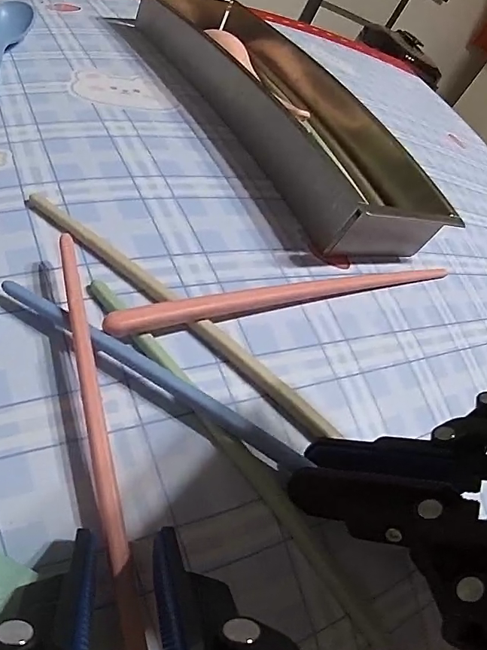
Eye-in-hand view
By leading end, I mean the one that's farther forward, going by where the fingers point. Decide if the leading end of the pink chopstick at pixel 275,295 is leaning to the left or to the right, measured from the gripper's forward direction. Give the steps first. Ends: right 447,274; left 102,328
Axis, left to right (right, down, forward): (0.78, -0.17, 0.61)
Fingers: (-0.26, -0.04, 0.96)
Result: Right.
